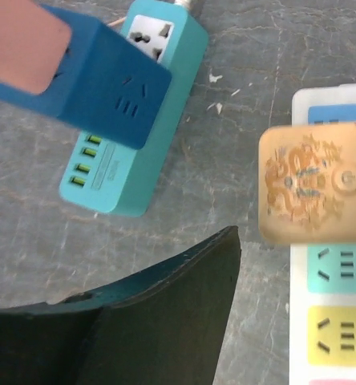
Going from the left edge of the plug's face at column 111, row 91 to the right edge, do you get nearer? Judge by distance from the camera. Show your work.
Normal (right, down, forward): x=0.73, y=0.30, z=-0.61
Result: No
